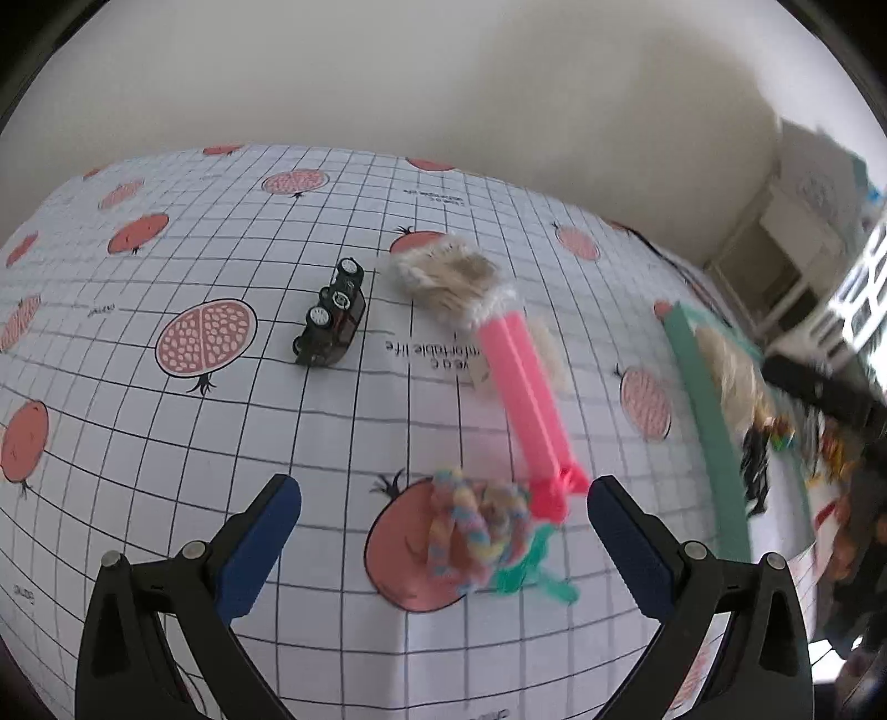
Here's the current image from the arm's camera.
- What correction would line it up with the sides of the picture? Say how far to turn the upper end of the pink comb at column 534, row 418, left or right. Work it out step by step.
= Ends: upper column 493, row 318; lower column 569, row 520
Result: Turn it right by 21 deg
